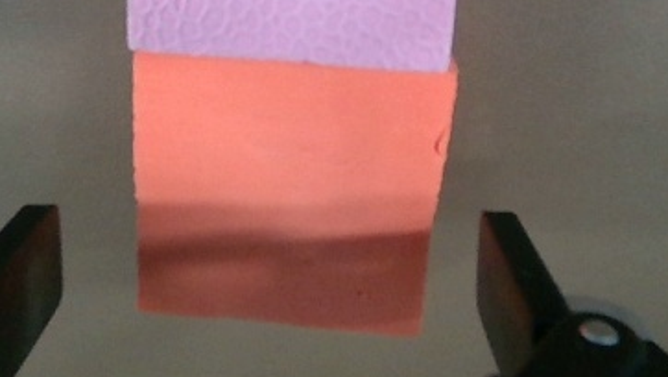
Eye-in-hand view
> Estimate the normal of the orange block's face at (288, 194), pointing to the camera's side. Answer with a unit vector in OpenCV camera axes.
(-0.02, 0.52, -0.85)
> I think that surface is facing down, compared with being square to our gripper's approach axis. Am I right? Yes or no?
Yes.
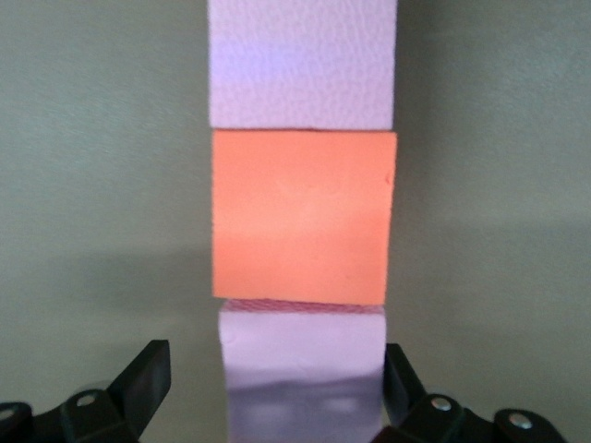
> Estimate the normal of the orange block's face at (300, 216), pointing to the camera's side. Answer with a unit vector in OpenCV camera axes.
(-0.08, 0.14, -0.99)
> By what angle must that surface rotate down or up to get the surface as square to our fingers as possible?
Turn it up by 4°.
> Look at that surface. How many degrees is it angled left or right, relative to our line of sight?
Left by 4°.
